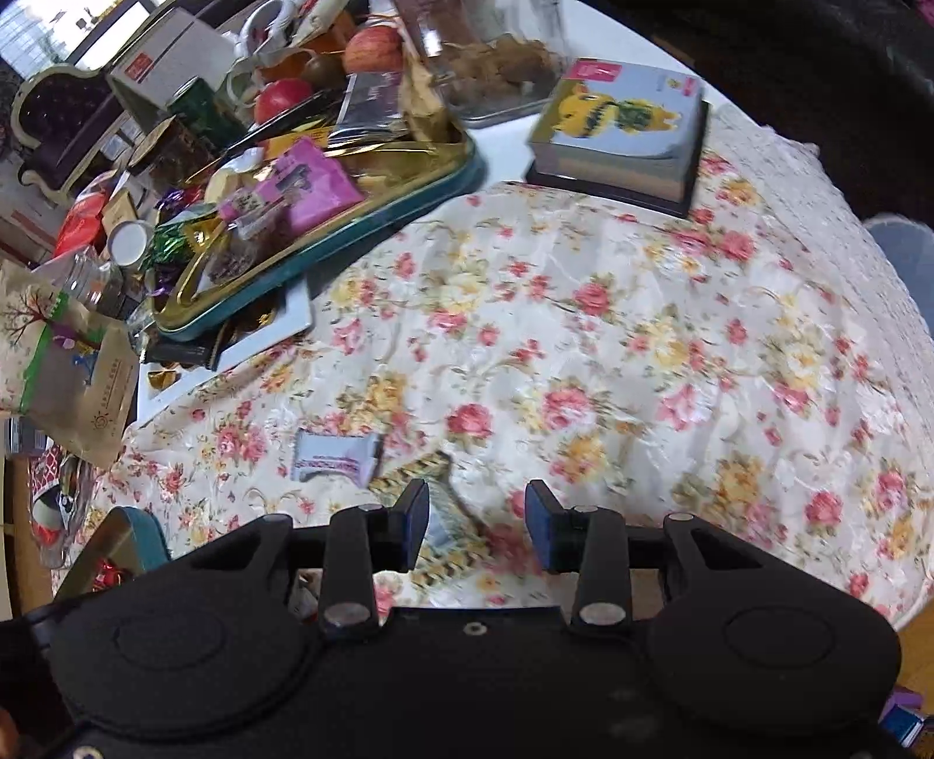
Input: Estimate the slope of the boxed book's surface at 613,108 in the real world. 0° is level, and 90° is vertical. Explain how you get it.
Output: Normal (right, down, forward): [-0.30, -0.35, -0.89]
Up: [-0.29, -0.32, -0.90]
Result: 2 degrees
